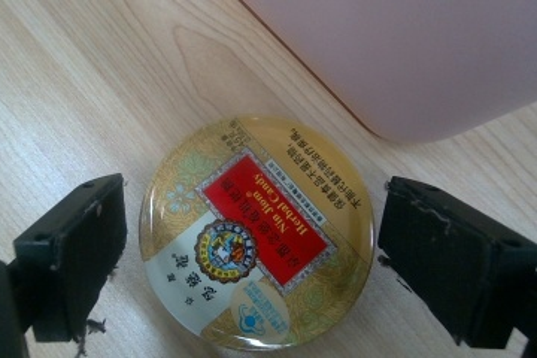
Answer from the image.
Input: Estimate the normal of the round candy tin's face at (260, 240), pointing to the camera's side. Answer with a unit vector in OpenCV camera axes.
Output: (0.12, -0.20, -0.97)
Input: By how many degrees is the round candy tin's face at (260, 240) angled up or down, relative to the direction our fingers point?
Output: Up by 29 deg
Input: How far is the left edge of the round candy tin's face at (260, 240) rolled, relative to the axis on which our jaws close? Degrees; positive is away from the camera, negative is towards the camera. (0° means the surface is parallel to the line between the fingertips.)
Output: 2
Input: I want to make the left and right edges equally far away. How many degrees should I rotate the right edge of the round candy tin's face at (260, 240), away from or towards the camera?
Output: Turn it towards the camera by 5 deg
